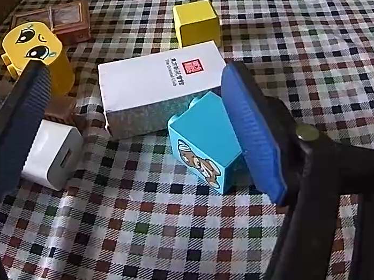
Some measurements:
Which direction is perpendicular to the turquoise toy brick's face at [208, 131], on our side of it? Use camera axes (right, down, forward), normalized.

x=-0.08, y=-0.53, z=-0.84

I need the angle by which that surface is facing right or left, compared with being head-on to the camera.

2° left.

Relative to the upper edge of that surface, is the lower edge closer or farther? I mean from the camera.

Closer.

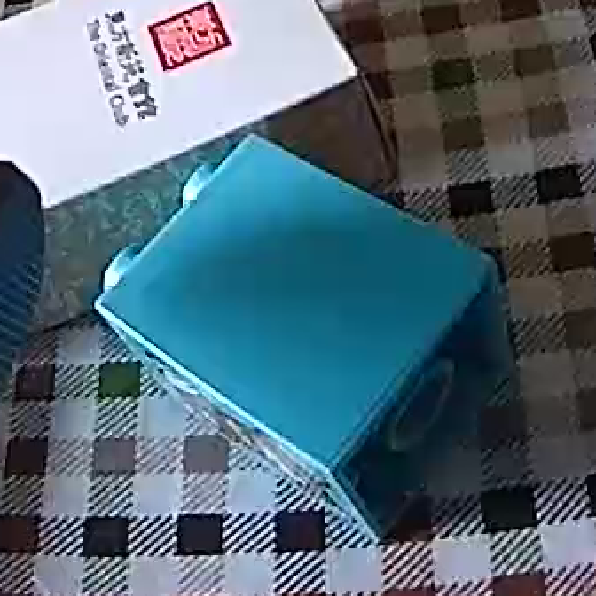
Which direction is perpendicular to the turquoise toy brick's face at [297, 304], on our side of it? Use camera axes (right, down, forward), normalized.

x=-0.23, y=-0.45, z=-0.87

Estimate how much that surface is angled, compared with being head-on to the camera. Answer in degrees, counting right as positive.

-15

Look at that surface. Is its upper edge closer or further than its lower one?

Further.

